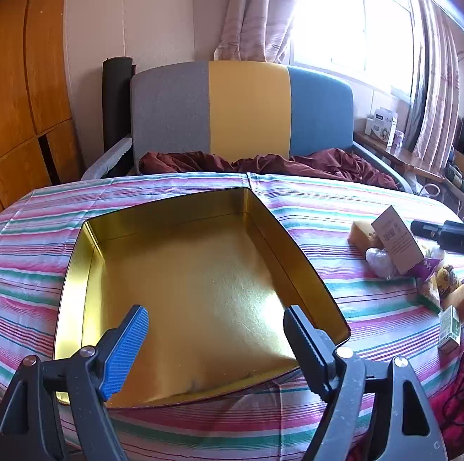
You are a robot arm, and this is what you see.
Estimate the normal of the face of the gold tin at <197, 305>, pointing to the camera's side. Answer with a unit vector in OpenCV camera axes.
[0.02, -0.77, -0.64]
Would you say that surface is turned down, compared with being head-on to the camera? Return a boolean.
False
